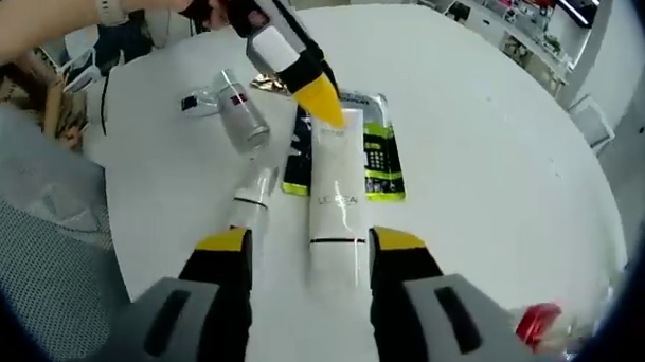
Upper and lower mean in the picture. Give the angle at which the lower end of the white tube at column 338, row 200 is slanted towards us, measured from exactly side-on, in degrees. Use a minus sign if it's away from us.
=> 34
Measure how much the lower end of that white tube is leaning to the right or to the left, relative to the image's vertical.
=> right by 1°
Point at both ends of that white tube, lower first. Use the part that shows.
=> column 338, row 288 and column 335, row 110
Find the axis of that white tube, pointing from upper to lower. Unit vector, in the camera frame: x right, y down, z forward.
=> x=-0.02, y=0.84, z=-0.55
